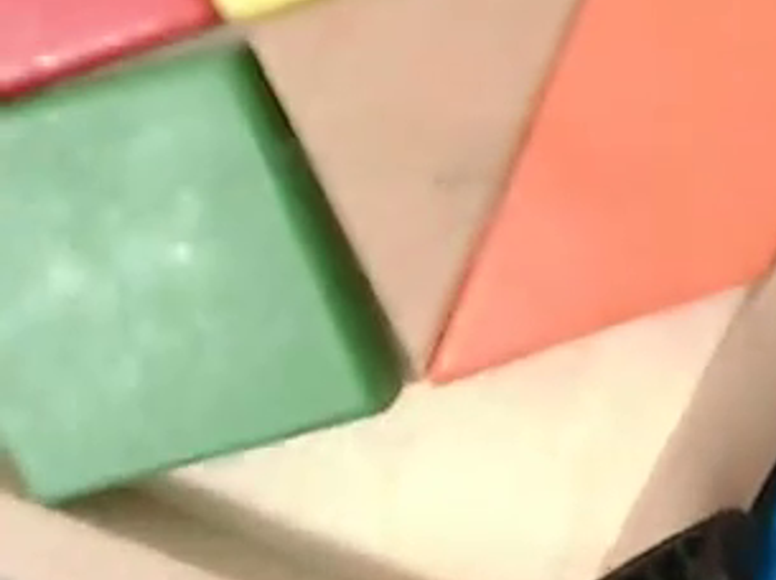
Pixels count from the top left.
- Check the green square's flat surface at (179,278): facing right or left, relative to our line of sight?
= Left
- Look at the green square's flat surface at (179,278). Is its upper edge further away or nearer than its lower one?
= Nearer
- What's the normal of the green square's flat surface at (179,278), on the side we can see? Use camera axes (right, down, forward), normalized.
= (-0.30, 0.28, -0.91)
